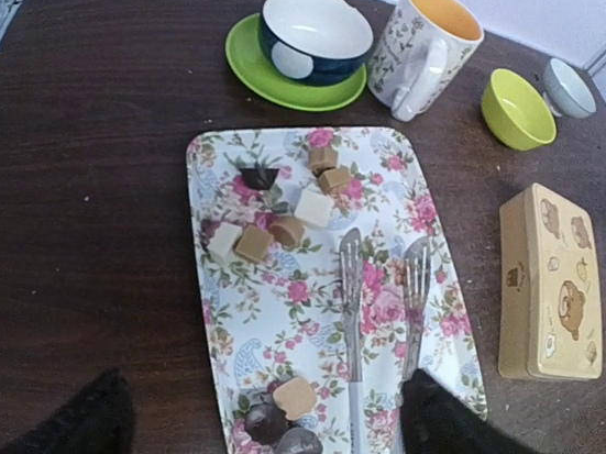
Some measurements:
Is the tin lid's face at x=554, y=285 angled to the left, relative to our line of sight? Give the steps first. Normal (right, down, forward): x=0.28, y=-0.35, z=-0.90
Result: No
